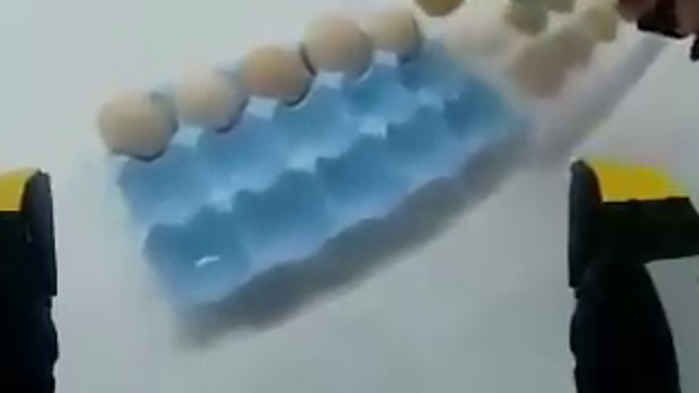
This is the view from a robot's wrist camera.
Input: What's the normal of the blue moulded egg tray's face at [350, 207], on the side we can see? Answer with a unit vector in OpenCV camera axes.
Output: (0.08, -0.51, -0.85)
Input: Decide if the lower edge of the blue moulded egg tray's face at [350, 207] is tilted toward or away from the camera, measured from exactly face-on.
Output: Toward.
